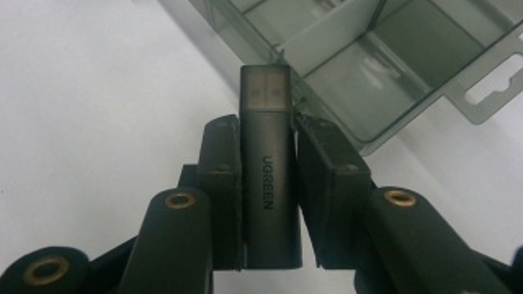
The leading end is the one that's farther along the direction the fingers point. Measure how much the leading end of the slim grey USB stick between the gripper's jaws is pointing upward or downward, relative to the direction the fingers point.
55° up
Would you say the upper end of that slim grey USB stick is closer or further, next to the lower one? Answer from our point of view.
further
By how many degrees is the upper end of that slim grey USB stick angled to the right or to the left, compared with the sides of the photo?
3° left
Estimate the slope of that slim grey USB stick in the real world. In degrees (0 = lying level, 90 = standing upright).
1°
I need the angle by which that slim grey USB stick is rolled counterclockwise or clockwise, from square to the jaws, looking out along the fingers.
2° CCW
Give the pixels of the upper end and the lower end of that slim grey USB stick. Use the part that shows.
column 264, row 64 and column 273, row 268
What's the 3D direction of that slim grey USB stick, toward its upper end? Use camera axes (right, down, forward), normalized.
x=-0.04, y=-0.94, z=0.33
